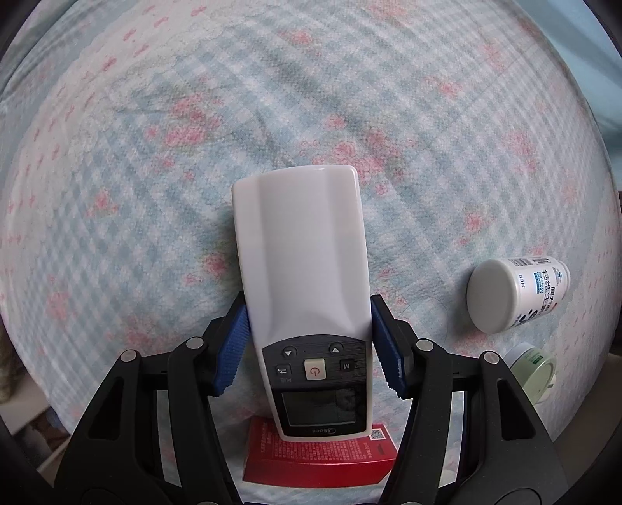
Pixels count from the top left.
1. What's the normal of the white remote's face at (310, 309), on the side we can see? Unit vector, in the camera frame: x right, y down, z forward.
[-0.03, 0.11, -0.99]
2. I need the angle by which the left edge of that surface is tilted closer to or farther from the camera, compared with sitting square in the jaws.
farther from the camera by 2°
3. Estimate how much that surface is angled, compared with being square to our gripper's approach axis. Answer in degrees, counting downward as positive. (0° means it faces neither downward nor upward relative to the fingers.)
-12
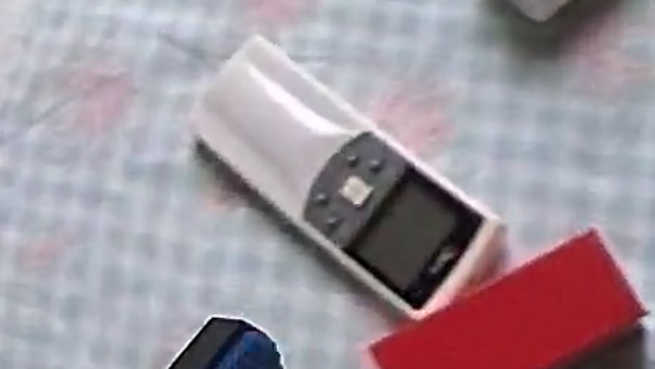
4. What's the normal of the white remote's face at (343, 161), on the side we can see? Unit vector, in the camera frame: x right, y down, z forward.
[-0.34, -0.24, -0.91]
